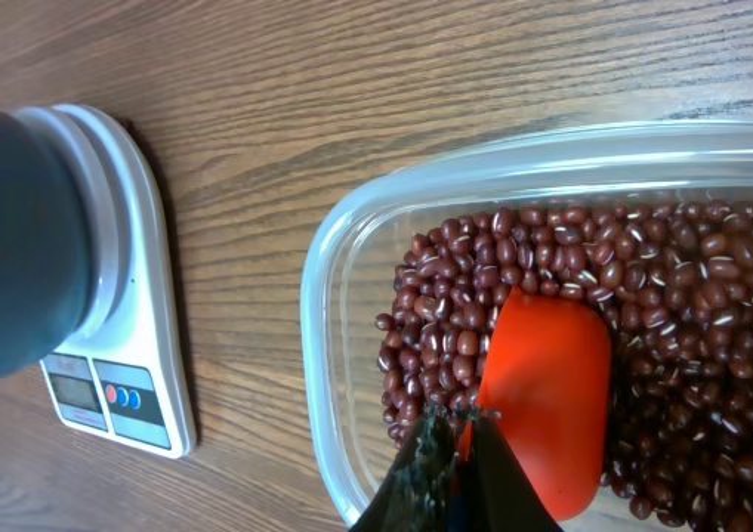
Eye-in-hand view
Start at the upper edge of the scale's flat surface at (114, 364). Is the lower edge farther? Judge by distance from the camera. yes
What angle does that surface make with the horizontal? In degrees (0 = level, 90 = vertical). 6°
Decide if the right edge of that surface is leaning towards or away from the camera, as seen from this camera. towards the camera
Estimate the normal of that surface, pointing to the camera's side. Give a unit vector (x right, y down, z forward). (-0.61, 0.21, -0.77)
